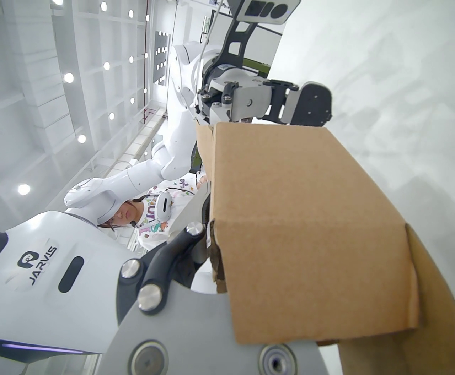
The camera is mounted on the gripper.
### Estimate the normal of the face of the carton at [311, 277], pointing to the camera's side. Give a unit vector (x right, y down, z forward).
(0.04, -0.30, -0.95)

